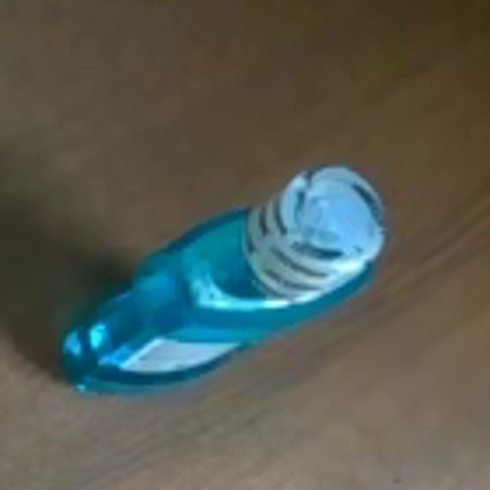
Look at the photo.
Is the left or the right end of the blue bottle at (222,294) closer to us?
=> Right
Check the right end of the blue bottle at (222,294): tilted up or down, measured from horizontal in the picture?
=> Up
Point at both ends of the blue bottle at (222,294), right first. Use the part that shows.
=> (383,207) and (68,378)
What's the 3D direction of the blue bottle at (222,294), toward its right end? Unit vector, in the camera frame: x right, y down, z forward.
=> [0.54, -0.32, -0.78]
